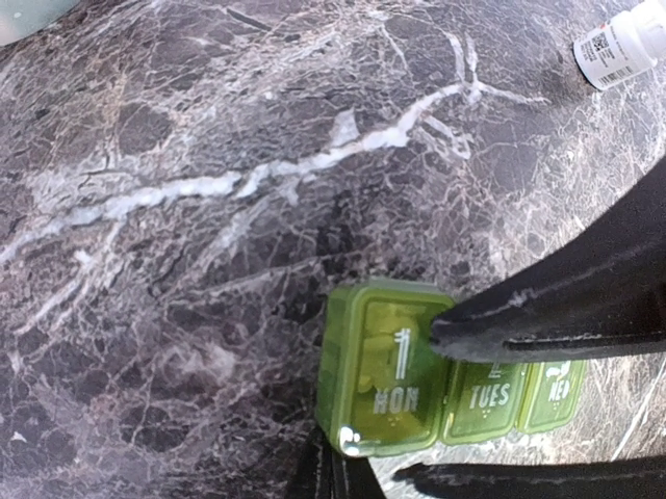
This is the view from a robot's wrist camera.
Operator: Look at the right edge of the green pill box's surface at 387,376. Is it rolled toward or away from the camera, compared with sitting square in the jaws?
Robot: away from the camera
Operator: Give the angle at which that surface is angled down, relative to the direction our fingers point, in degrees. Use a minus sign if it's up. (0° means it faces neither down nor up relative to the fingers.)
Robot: -25
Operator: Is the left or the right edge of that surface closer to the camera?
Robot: the left edge
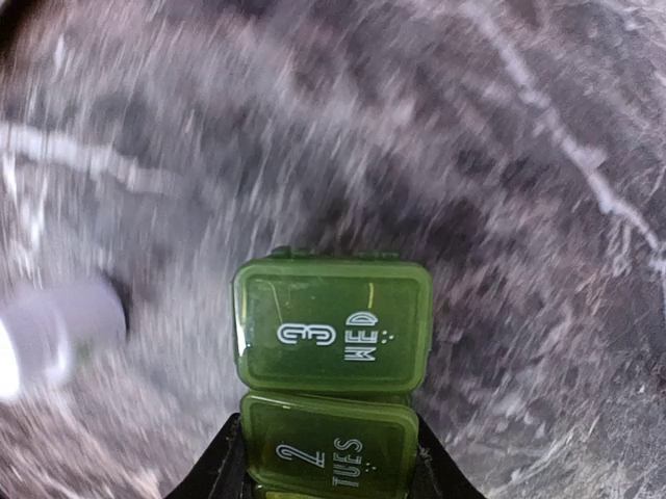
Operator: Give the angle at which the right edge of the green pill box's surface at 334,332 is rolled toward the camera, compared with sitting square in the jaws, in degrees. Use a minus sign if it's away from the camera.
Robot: 4
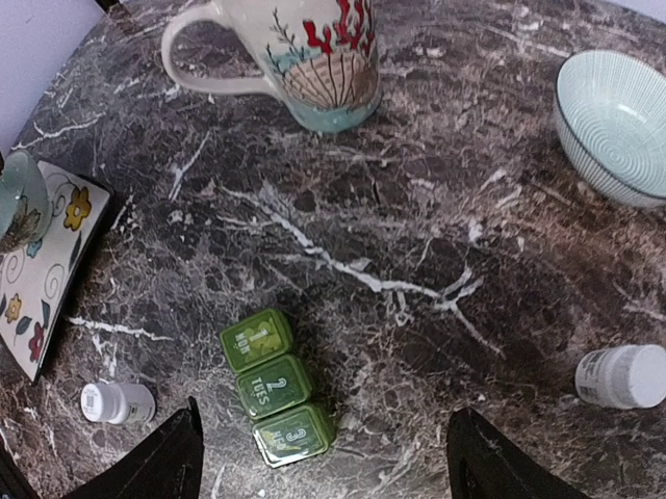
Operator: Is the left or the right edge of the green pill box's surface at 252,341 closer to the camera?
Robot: the right edge
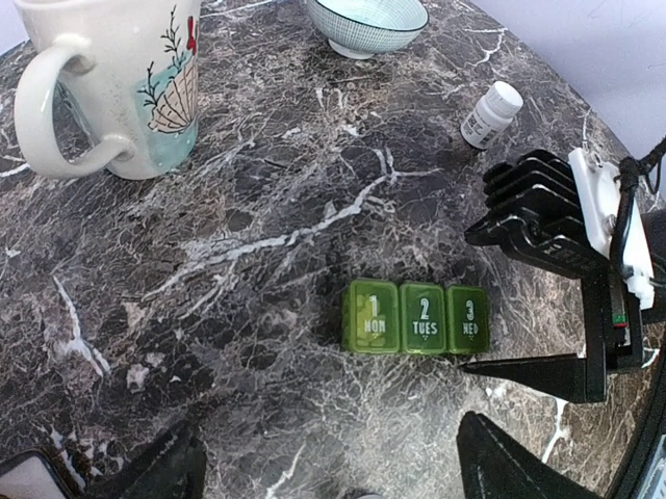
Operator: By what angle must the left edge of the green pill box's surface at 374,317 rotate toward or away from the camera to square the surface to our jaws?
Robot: turn it 12° away from the camera
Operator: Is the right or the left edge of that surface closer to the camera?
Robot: the left edge
